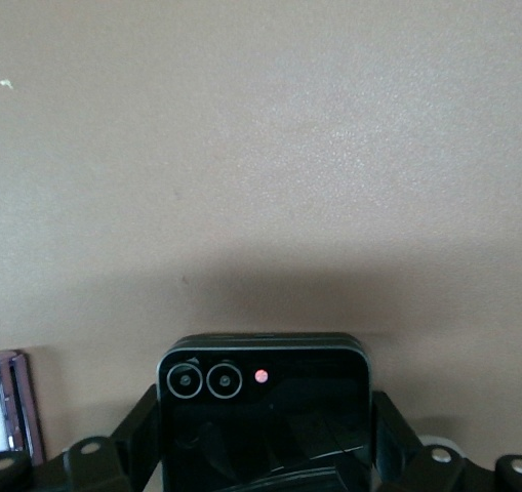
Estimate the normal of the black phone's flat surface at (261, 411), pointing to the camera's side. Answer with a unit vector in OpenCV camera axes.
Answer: (-0.13, 0.04, -0.99)
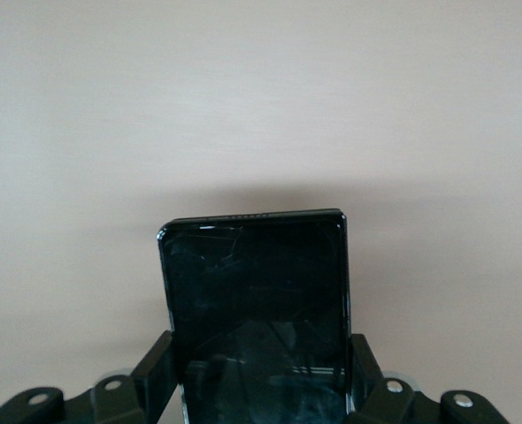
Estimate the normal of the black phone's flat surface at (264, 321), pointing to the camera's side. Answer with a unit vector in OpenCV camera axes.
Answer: (-0.15, 0.15, -0.98)
